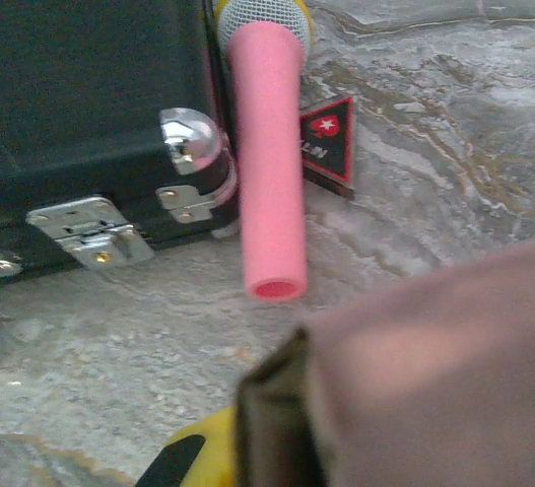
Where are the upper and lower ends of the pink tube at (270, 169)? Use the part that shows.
(264, 21) and (275, 301)
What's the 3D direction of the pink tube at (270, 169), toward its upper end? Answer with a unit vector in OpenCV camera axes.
x=-0.03, y=-0.89, z=0.46
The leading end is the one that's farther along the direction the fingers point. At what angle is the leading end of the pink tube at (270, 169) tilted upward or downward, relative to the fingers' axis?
Up by 38 degrees.
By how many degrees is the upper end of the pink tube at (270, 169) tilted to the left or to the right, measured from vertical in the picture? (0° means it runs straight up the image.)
Left by 2 degrees.
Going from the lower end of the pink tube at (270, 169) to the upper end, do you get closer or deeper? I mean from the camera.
Deeper.
